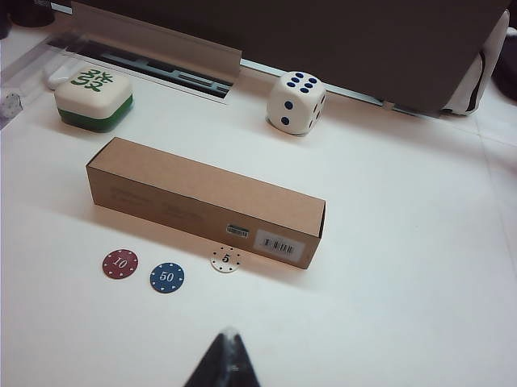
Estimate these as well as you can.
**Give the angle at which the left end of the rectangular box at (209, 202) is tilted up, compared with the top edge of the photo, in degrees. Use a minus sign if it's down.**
18

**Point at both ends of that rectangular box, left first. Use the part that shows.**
(88, 161) and (320, 239)

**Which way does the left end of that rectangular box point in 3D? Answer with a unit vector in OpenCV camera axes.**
x=-0.95, y=-0.31, z=0.06

